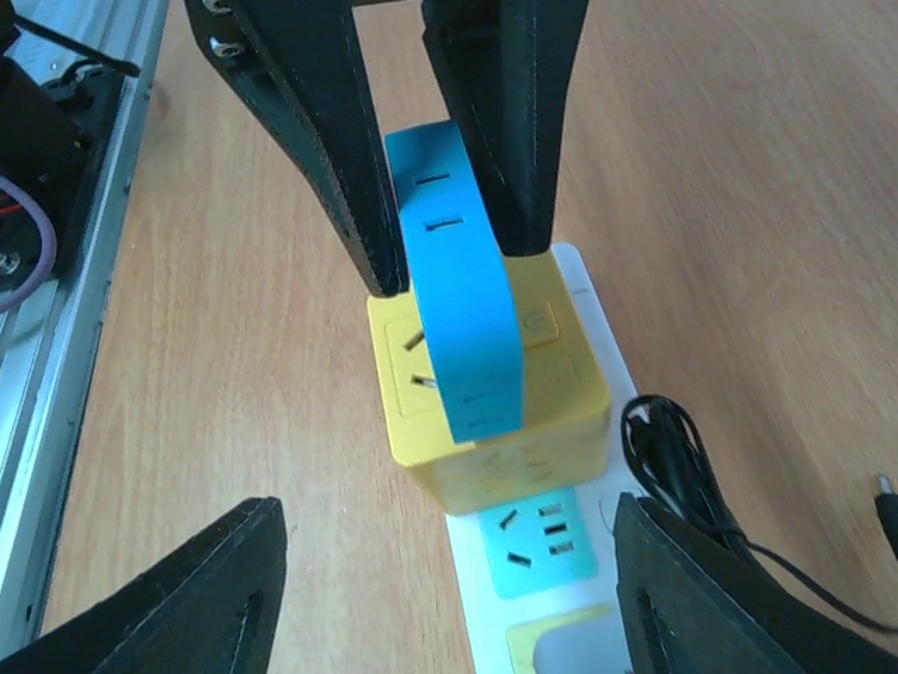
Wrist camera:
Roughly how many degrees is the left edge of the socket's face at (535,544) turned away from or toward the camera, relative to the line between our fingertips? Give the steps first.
Normal (right, down, forward): x=-0.20, y=-0.46, z=-0.86
Line between the fingertips: x=1.00, y=0.00, z=0.00
Result: 11° away from the camera
